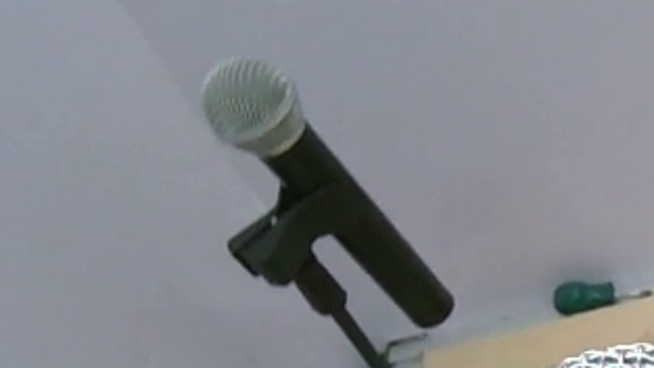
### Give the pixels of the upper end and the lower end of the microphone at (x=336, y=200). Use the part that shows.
(x=217, y=65) and (x=443, y=321)

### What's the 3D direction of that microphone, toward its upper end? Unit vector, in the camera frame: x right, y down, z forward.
(-0.52, -0.63, -0.58)

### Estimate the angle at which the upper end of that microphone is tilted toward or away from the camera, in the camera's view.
38° toward

